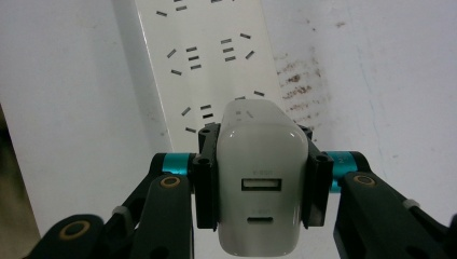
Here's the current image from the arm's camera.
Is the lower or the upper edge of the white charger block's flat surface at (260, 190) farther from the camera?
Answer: Lower.
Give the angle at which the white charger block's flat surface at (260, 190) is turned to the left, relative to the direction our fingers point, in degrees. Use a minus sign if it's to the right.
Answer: 0
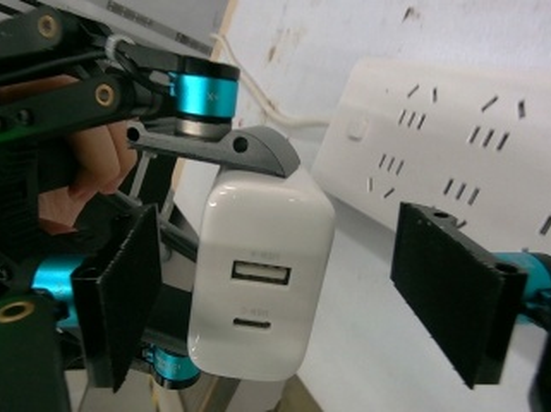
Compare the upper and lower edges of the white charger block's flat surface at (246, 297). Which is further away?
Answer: Lower.
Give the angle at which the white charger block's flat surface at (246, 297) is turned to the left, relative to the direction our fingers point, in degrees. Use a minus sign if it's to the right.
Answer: 8
